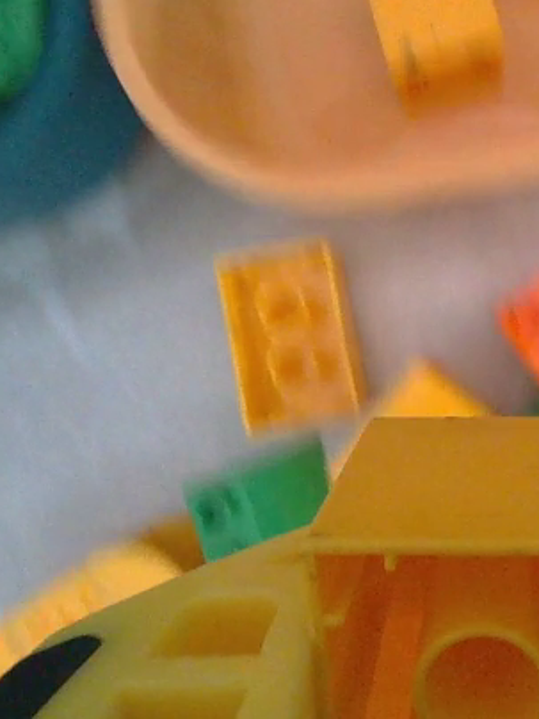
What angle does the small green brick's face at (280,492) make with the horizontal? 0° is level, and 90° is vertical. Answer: 49°
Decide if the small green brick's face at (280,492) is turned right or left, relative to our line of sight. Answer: right
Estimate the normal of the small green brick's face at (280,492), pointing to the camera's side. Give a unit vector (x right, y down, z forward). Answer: (0.49, -0.24, -0.84)
